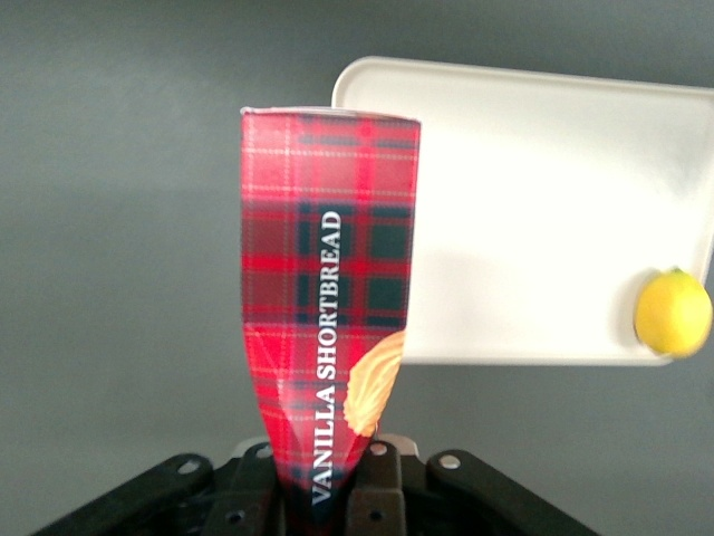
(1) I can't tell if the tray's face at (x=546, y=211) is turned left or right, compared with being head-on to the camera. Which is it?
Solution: Right
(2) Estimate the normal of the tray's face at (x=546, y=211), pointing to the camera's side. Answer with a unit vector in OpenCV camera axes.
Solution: (0.09, 0.21, -0.97)
